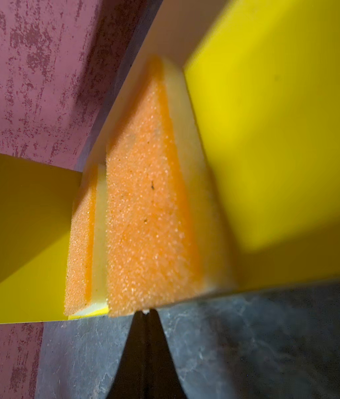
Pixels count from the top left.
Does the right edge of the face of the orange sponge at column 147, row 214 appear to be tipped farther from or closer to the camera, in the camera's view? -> Closer
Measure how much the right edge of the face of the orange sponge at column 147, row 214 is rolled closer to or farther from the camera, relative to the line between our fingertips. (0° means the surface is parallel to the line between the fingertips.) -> 59° closer
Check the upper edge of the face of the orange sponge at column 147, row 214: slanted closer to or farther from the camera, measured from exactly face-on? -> Farther
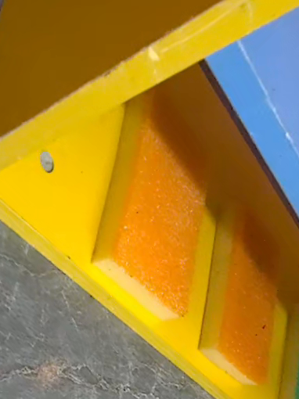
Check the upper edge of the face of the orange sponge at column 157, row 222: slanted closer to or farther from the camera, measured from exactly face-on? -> Farther
